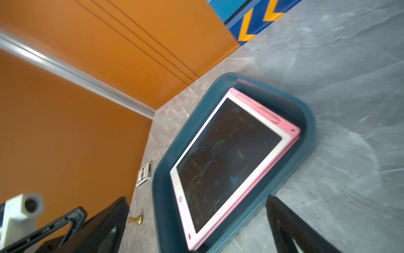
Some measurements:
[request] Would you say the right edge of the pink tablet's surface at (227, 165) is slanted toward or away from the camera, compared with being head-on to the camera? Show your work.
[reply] Normal (right, down, forward): [-0.72, -0.38, -0.59]
Result: Toward the camera.
